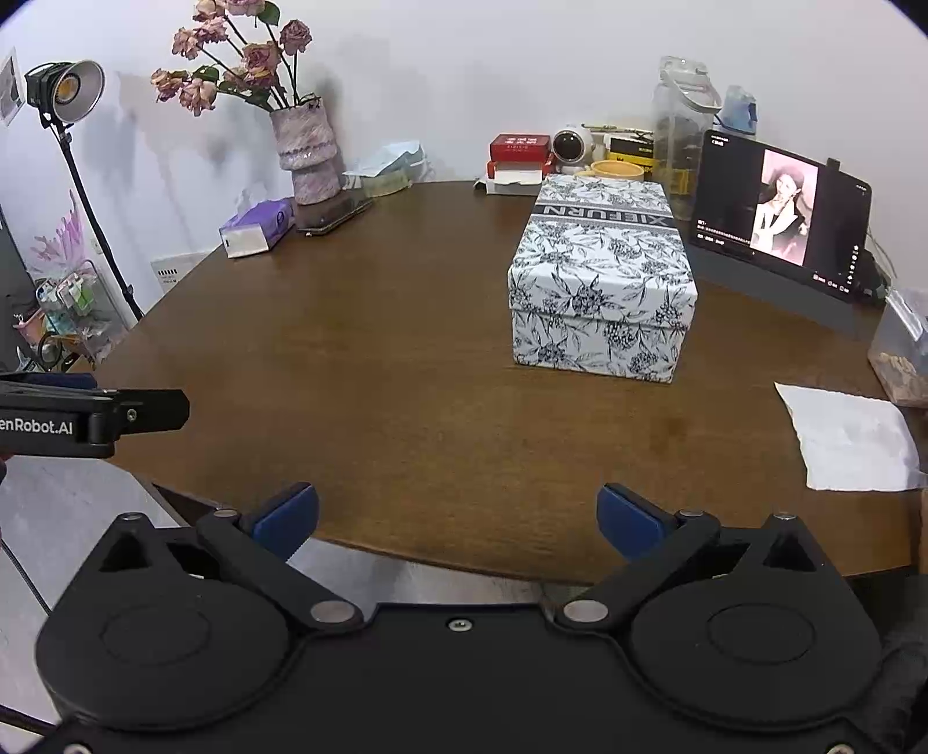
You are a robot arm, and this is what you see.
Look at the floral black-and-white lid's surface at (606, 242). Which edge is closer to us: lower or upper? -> the lower edge
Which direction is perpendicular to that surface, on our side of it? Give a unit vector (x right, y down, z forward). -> (-0.10, -0.72, -0.69)
